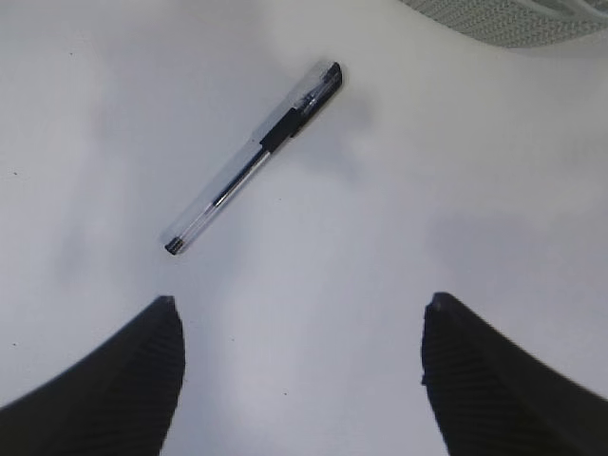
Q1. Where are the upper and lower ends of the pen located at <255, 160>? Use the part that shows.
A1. <341, 67> and <169, 252>

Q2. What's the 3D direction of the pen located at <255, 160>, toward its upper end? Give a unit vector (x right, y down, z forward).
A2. (0.68, -0.74, -0.01)

